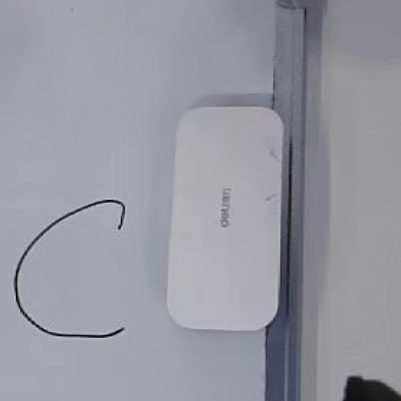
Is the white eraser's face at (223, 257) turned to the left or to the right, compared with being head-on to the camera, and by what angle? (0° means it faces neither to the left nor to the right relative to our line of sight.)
to the left by 4 degrees
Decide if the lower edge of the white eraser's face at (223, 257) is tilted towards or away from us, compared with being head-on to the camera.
towards us
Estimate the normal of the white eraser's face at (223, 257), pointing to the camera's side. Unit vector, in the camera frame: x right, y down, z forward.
[-0.10, -0.24, -0.96]
